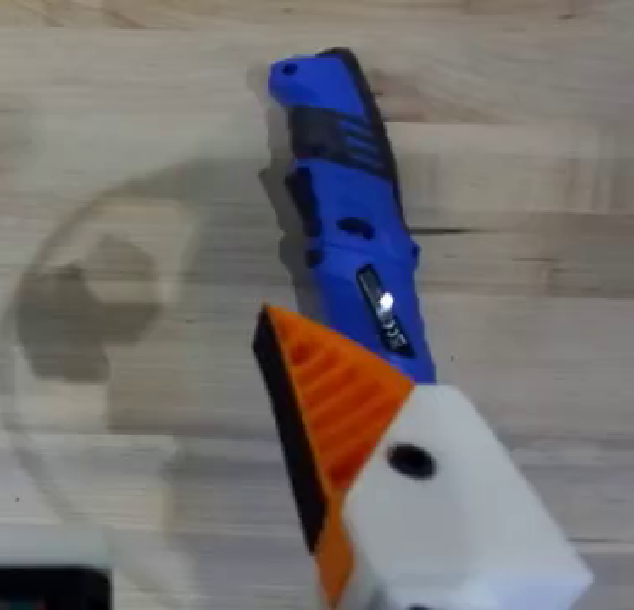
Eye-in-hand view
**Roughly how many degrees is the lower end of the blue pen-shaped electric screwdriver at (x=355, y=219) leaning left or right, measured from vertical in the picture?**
right by 13°

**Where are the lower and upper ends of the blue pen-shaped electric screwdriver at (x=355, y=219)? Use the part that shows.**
(x=395, y=388) and (x=315, y=47)

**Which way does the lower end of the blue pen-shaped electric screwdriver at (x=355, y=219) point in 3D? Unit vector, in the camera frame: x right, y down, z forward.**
x=0.21, y=0.97, z=0.10

